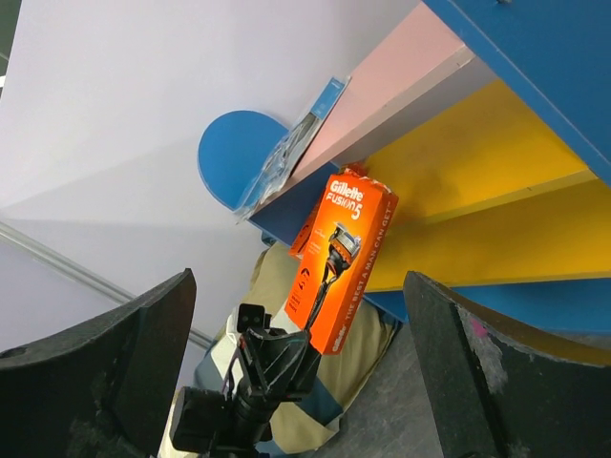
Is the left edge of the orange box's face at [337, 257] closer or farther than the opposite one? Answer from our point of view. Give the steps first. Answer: Normal (right, down, forward): [-0.82, -0.21, -0.53]
Result: Farther
